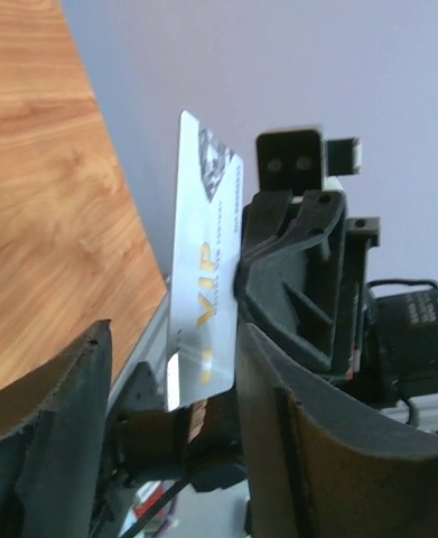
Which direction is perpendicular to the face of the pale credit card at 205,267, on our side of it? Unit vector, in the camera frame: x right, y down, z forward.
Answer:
x=0.92, y=0.02, z=-0.40
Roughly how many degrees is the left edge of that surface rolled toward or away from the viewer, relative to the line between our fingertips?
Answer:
Toward by 61 deg
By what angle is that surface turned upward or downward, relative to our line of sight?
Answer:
Down by 2 deg
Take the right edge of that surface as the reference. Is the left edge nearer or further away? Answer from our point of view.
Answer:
Nearer
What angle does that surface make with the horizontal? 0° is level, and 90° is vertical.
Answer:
16 deg
